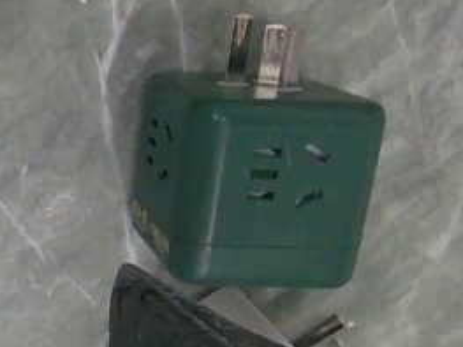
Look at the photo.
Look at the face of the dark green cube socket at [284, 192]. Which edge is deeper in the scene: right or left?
Right.
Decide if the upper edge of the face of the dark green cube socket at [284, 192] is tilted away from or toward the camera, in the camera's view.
Toward.
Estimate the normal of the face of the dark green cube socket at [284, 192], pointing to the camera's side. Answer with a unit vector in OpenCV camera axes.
(0.35, 0.26, -0.90)
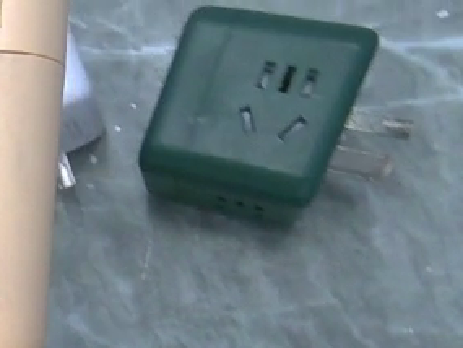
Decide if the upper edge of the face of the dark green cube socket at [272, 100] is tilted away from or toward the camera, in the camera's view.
Away.
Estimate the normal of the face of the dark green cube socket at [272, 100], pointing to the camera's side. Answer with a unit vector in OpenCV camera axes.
(0.05, -0.20, -0.98)
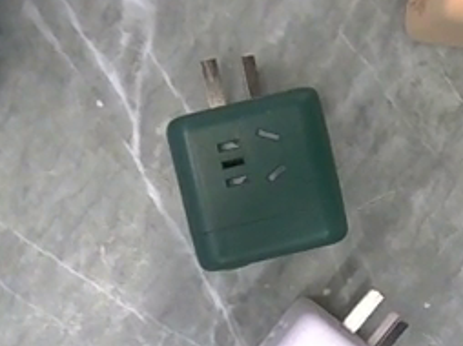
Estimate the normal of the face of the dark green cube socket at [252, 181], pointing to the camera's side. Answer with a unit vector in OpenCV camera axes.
(-0.03, -0.04, -1.00)
